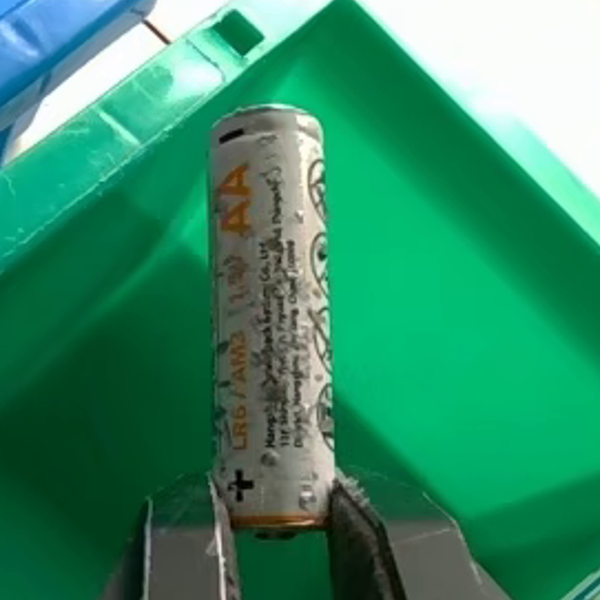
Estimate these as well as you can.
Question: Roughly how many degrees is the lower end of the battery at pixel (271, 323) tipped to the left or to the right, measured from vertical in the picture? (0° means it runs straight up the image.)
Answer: 3° right

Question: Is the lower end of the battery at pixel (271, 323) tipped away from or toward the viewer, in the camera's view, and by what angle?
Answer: 21° toward

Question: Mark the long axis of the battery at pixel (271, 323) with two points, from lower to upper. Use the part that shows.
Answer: (284, 530) and (258, 107)

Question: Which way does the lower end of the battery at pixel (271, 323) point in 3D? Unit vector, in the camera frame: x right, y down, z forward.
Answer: x=0.07, y=0.93, z=-0.36

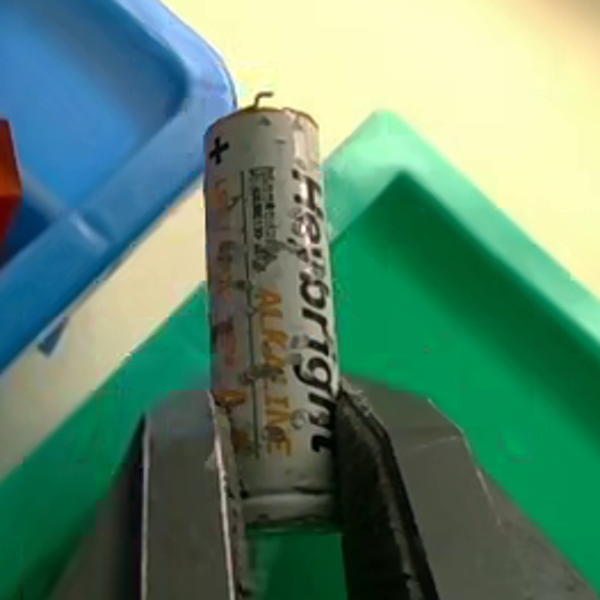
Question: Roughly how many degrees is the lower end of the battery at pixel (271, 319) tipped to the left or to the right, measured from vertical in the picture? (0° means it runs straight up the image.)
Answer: 3° right

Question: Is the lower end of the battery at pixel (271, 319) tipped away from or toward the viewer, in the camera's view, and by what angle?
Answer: 30° toward

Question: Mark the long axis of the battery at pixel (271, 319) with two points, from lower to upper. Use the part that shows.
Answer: (282, 530) and (260, 105)

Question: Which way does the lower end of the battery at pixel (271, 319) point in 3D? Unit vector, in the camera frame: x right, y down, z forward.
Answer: x=0.06, y=0.87, z=-0.49

